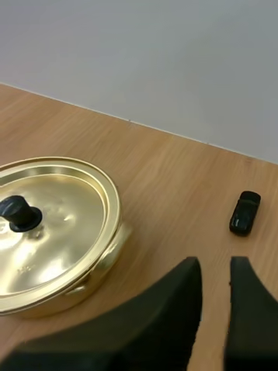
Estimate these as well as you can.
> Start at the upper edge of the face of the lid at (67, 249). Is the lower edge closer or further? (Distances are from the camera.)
closer
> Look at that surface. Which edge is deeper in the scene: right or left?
the left edge
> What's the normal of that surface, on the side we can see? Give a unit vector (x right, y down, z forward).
(-0.21, -0.60, -0.77)
